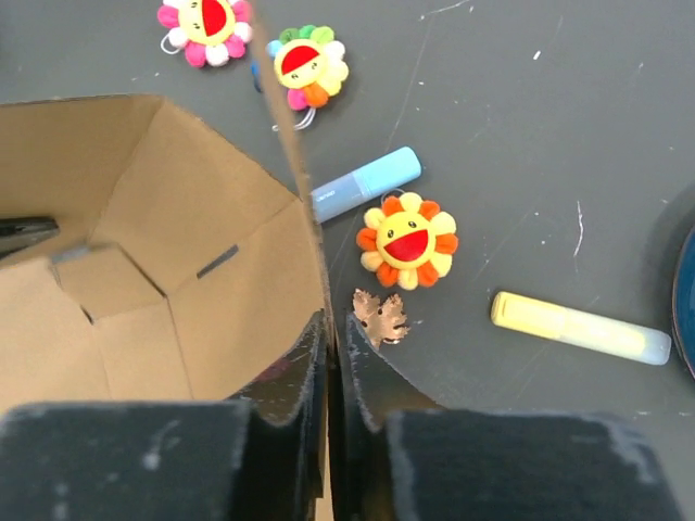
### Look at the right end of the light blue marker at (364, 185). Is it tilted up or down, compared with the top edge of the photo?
Up

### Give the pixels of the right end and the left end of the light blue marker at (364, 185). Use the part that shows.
(417, 158) and (312, 211)

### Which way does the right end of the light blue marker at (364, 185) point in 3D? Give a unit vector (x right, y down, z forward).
(0.89, -0.45, -0.02)

